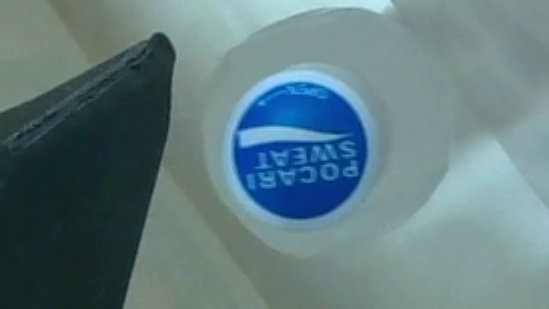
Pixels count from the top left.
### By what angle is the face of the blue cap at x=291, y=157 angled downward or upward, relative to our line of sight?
downward by 3°

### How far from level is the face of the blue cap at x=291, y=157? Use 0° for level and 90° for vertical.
4°

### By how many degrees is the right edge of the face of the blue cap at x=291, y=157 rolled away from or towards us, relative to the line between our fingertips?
away from us by 2°

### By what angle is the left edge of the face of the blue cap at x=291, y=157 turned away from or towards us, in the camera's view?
away from us by 7°

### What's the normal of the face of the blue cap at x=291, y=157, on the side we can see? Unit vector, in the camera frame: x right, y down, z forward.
(-0.14, 0.05, -0.99)

